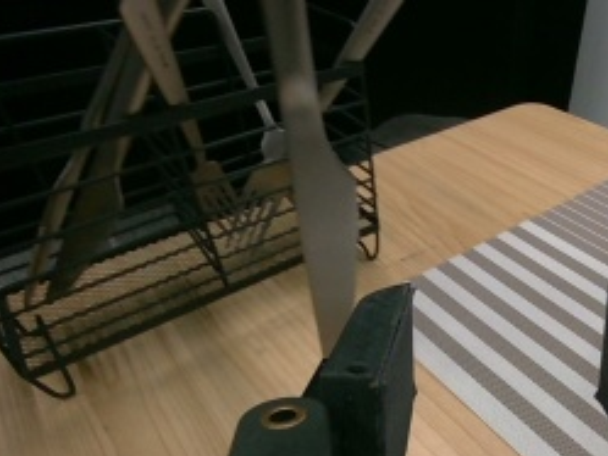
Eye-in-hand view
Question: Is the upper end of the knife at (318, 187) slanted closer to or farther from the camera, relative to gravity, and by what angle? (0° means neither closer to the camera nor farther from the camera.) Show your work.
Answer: Ends: upper (287, 0); lower (345, 351)
Axis, lower to upper (right, down, forward): [-0.15, -0.86, -0.49]
Up: [-0.17, -0.83, -0.52]
Result: 2 degrees farther

